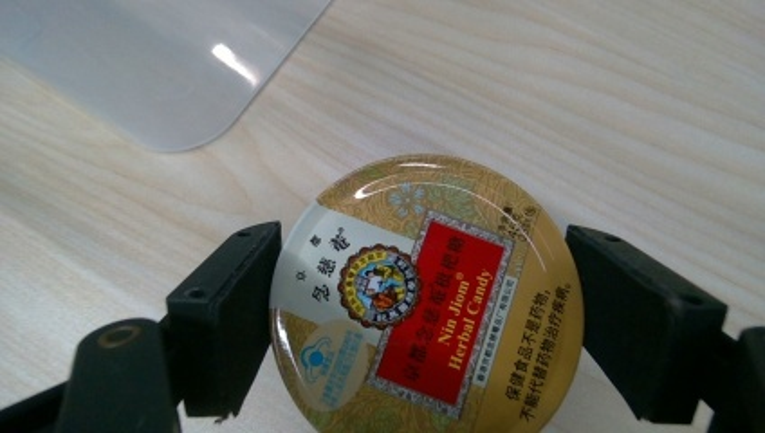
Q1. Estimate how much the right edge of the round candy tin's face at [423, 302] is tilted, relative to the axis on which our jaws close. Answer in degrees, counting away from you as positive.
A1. 1

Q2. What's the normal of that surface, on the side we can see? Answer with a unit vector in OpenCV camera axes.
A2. x=0.02, y=-0.18, z=-0.98

